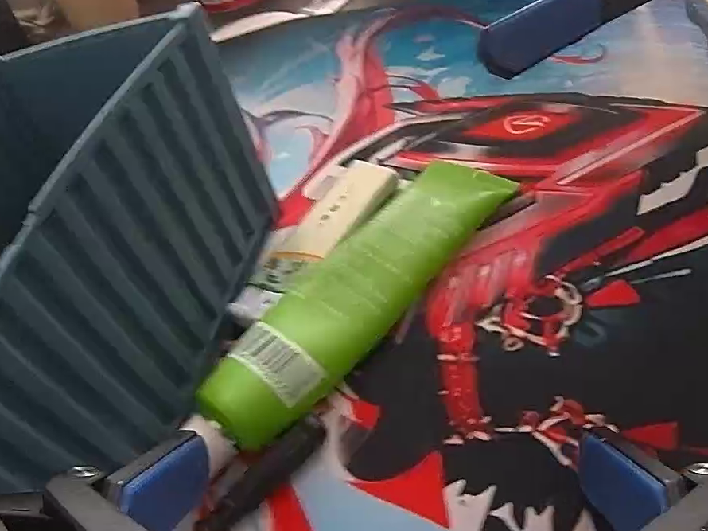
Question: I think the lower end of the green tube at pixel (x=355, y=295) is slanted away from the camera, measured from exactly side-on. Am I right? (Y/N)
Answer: N

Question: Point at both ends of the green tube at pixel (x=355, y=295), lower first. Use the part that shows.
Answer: (x=220, y=433) and (x=491, y=157)

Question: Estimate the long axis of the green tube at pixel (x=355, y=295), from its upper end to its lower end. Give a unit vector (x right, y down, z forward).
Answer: (-0.64, 0.62, -0.46)

